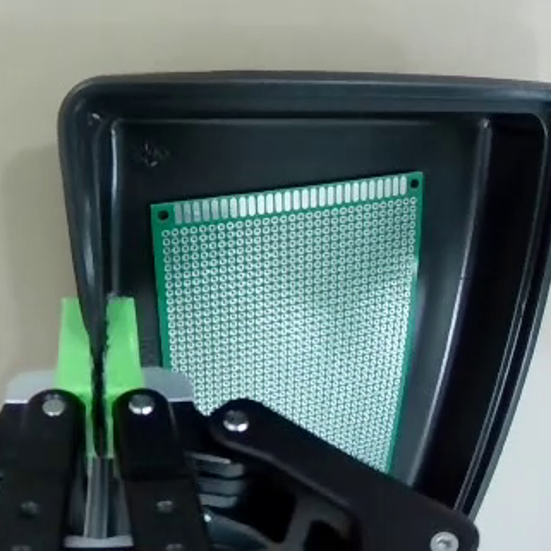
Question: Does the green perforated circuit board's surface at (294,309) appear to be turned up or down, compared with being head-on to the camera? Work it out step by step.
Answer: Normal (right, down, forward): [0.31, 0.41, -0.86]
Result: Down.

